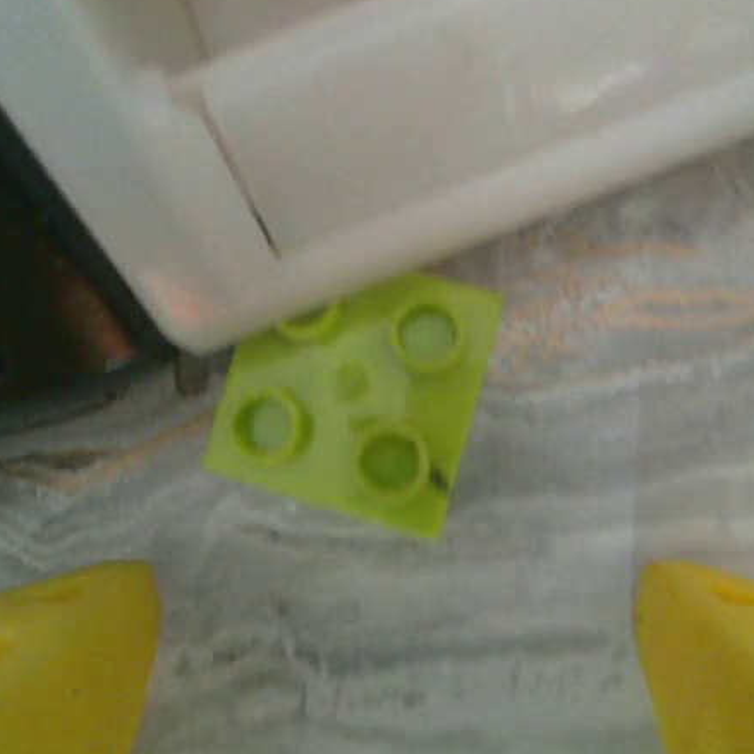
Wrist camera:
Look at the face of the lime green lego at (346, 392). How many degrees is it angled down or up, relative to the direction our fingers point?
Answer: 32 deg up.
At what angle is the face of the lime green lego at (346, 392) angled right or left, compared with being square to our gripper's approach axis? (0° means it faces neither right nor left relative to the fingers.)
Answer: 7 deg left.
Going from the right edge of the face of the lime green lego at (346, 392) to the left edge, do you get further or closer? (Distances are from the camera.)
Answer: Further.
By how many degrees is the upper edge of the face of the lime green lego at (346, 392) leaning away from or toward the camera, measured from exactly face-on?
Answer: 3 deg away.
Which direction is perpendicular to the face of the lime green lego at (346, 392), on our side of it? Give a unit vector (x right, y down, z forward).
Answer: [-0.13, -0.07, -0.99]
